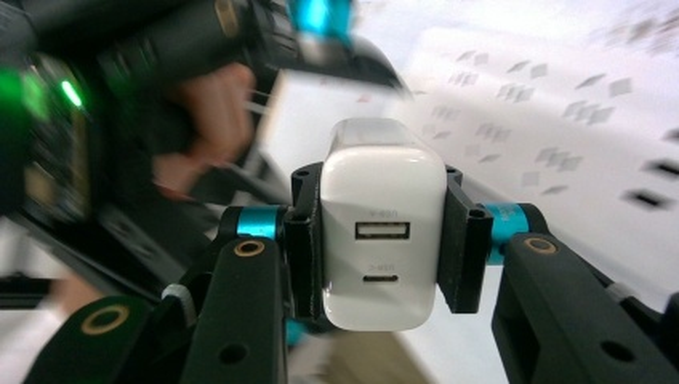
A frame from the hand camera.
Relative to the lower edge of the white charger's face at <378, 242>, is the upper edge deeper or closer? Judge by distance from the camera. closer
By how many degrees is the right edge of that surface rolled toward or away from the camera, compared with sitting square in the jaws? 1 deg toward the camera
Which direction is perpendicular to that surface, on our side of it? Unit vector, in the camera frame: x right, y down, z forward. [-0.01, 0.27, -0.96]
